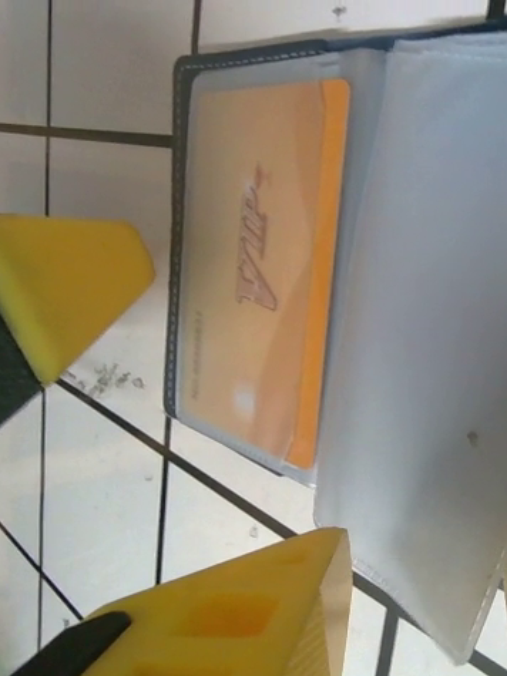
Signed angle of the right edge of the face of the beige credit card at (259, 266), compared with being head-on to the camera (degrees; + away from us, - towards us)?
-52

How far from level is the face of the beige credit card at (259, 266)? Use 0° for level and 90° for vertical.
1 degree

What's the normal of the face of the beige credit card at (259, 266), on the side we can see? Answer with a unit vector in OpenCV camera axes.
x=-0.80, y=0.06, z=-0.60

